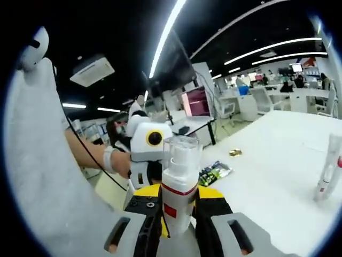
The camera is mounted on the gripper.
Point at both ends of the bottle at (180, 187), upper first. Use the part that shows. (184, 136) and (174, 237)
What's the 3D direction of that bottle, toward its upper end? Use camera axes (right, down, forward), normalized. (0.07, -1.00, 0.00)
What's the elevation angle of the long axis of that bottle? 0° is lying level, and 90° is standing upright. 63 degrees
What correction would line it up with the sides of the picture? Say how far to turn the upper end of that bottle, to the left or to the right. turn it left by 6 degrees
